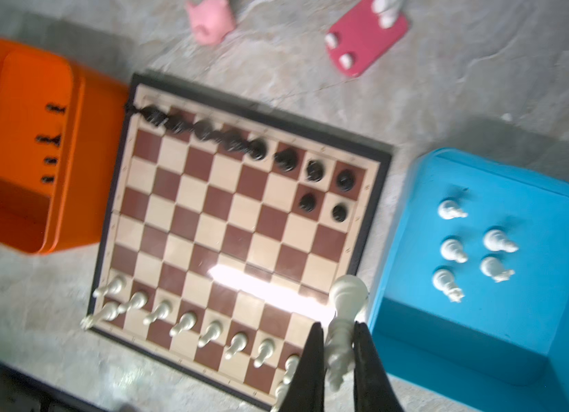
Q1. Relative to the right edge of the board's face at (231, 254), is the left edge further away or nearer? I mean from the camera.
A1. Further away

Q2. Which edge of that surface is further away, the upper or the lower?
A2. Lower

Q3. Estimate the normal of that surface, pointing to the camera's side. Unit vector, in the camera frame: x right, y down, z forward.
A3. [-0.33, 0.08, -0.94]

